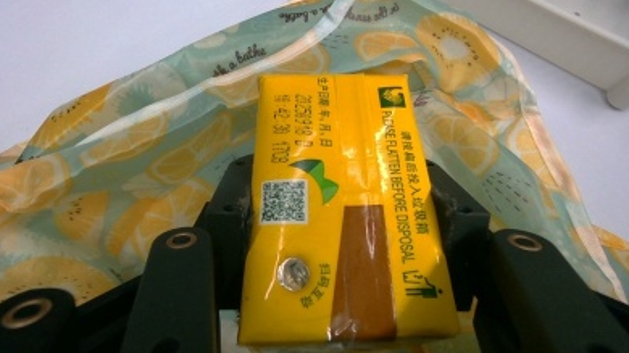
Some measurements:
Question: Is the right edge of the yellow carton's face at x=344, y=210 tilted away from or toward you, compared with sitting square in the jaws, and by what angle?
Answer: 3 degrees away from me.

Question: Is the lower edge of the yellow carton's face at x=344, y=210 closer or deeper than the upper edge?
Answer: Closer.

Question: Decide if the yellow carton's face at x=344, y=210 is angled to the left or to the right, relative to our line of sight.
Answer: To the right.

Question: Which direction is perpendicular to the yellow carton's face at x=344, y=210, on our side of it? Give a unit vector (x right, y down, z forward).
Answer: (0.08, -0.46, -0.88)

